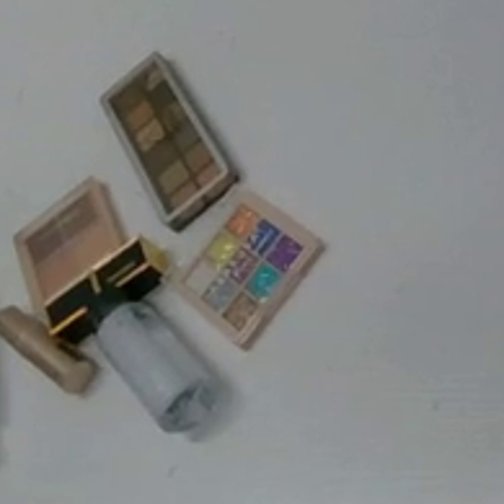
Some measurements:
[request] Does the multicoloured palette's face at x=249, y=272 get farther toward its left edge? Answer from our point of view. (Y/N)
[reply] Y
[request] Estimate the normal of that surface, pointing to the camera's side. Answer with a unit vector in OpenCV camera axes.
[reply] (-0.50, -0.41, -0.76)
